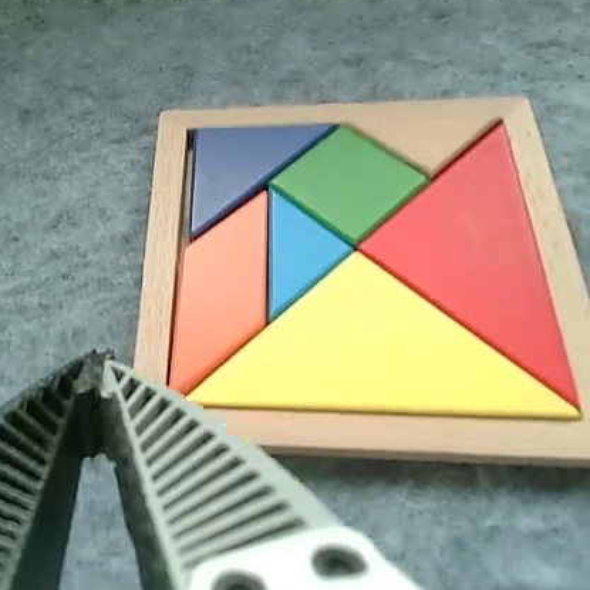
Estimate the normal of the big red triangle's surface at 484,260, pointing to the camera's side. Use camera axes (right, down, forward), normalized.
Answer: [0.07, -0.50, -0.86]
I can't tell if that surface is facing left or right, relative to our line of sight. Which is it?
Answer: Right
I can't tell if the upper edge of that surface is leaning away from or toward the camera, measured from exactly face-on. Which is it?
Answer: Away
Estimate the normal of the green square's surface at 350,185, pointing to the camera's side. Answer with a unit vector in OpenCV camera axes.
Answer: [0.04, -0.54, -0.84]
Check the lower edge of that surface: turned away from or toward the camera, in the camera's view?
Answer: Toward
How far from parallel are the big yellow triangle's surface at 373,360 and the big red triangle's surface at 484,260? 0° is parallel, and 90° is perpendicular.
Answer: 2 degrees
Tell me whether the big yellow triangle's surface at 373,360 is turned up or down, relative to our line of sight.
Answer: Up
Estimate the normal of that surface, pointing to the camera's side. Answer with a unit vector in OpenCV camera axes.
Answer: [0.04, -0.51, -0.86]
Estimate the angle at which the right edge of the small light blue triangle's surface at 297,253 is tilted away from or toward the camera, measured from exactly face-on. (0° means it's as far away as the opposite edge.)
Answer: 2 degrees away
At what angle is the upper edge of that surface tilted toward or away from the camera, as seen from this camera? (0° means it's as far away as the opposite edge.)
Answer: 34 degrees away
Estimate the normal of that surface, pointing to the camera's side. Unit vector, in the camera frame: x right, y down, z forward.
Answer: [0.03, -0.51, -0.86]
